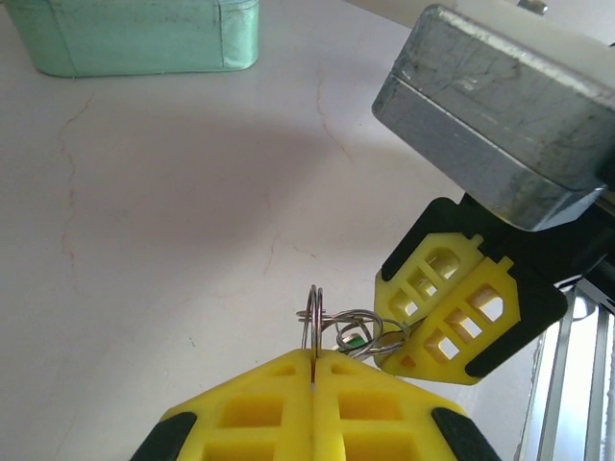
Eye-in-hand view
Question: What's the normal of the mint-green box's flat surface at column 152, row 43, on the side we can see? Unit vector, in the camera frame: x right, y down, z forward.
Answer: x=0.27, y=0.79, z=-0.56

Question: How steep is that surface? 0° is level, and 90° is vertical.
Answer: 88 degrees.

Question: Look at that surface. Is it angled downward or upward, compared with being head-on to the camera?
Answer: Down.

